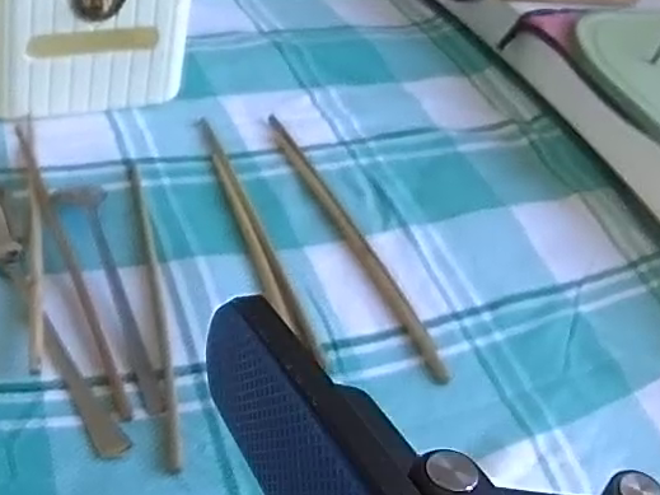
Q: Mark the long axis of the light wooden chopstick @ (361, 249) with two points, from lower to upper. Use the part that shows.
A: (447, 382) and (266, 119)
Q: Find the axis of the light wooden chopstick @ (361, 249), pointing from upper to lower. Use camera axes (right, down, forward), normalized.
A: [0.47, 0.66, -0.58]
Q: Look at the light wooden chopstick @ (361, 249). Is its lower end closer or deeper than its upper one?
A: closer
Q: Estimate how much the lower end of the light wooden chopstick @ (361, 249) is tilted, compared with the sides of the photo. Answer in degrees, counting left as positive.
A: -35
